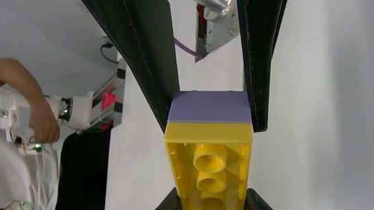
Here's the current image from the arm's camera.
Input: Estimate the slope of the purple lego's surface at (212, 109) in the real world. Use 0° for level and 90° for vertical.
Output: 56 deg
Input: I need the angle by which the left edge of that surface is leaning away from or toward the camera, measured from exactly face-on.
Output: away by 4 deg
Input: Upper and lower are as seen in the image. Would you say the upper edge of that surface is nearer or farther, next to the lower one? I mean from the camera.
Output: farther
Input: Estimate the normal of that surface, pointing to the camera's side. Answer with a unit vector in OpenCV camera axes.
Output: x=-0.10, y=-0.81, z=-0.57
